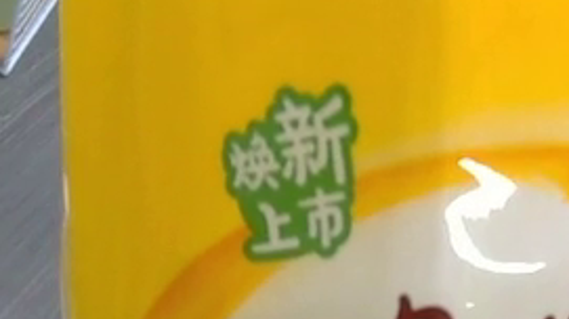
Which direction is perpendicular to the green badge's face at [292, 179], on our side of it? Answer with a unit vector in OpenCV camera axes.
[-0.30, 0.07, -0.95]
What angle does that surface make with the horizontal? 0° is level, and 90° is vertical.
64 deg
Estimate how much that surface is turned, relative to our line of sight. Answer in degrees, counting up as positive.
-5
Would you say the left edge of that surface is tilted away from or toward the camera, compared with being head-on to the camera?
Away
